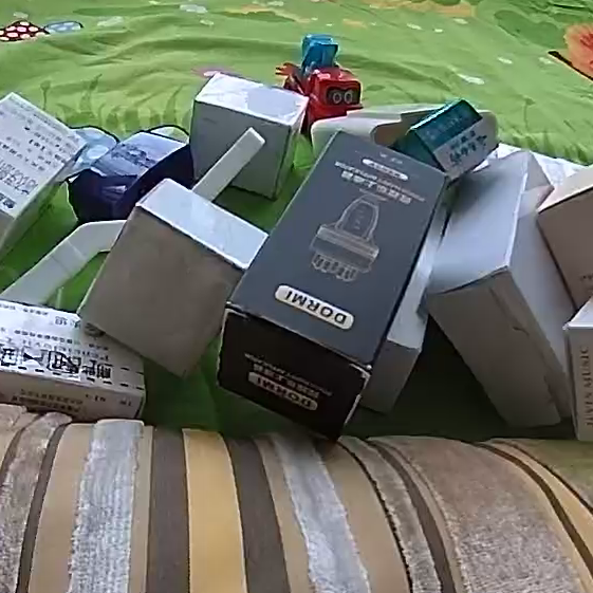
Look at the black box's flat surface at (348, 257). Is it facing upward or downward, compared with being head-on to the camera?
Up.

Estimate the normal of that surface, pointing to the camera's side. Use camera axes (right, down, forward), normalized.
(0.17, -0.61, -0.78)

